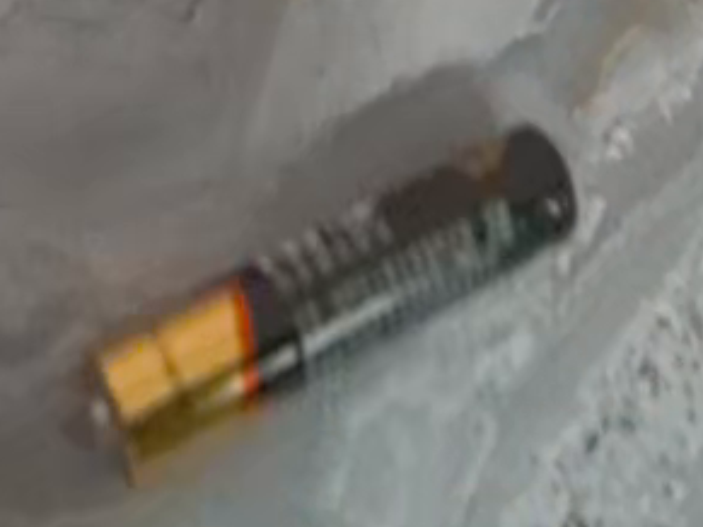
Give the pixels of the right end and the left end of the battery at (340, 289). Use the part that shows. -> (568, 167) and (99, 418)
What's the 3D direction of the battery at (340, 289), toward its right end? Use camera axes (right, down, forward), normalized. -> (0.86, -0.40, 0.31)
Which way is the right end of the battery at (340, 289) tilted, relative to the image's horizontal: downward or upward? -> Up.
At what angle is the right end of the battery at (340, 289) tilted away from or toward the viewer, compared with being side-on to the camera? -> Away by 18°.
